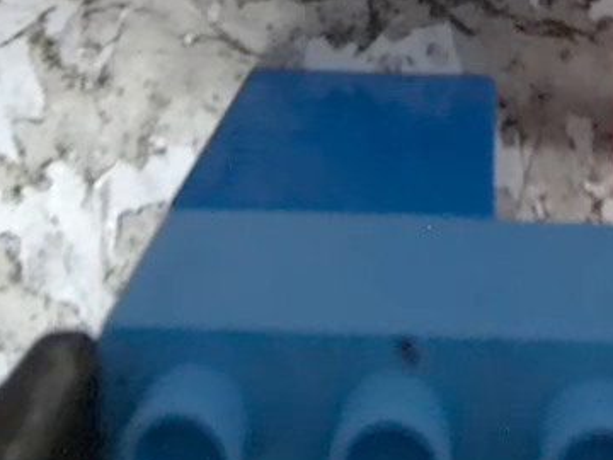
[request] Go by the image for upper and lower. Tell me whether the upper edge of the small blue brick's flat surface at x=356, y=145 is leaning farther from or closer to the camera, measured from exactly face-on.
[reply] Farther
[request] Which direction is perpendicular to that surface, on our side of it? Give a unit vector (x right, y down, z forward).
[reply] [0.01, -0.89, -0.45]
